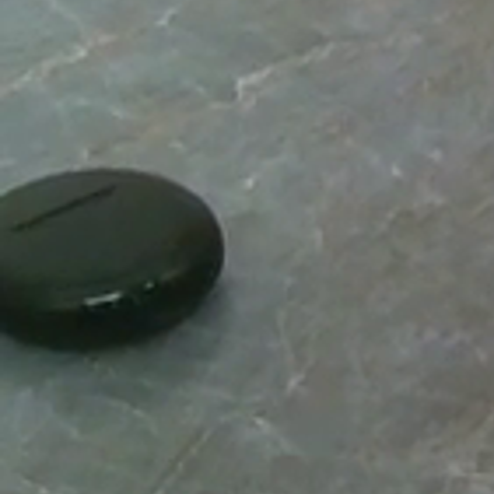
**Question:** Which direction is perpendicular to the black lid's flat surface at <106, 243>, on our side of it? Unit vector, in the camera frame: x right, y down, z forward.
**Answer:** [-0.05, -0.72, -0.69]

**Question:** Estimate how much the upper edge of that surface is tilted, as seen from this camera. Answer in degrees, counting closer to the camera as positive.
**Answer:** -47

